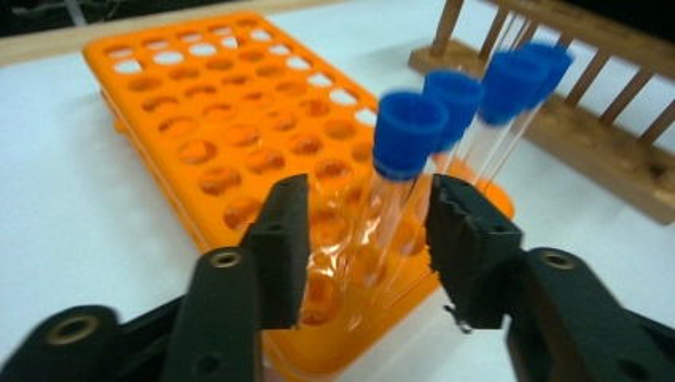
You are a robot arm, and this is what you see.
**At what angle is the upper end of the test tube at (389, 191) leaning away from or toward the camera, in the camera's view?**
54 deg toward the camera

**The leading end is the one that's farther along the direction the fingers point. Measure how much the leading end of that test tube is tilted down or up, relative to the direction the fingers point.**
57 deg down

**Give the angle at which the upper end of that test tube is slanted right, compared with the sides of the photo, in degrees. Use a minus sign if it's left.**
17

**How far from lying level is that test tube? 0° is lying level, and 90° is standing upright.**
88 deg

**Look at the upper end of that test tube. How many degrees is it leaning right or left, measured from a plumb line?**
1 deg left

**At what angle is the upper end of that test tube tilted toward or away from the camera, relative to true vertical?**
2 deg toward the camera

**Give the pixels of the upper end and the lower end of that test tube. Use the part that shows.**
(419, 94) and (360, 287)

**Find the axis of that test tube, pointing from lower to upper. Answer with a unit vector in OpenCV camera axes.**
[0.08, -0.64, -0.77]

